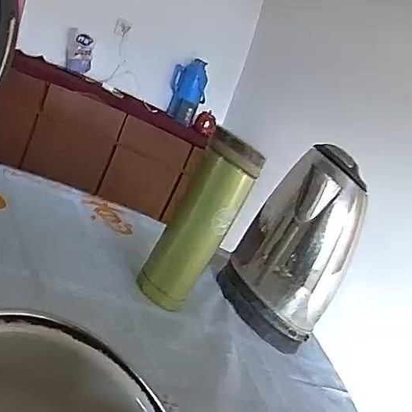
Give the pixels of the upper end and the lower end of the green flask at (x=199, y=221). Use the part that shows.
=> (x=235, y=135) and (x=154, y=304)
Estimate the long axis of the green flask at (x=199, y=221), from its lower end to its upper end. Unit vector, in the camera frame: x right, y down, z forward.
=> x=0.47, y=-0.86, z=-0.19
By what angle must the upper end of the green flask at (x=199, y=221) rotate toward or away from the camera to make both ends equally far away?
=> turn it away from the camera by 13 degrees
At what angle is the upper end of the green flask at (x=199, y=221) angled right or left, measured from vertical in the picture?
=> right by 26 degrees
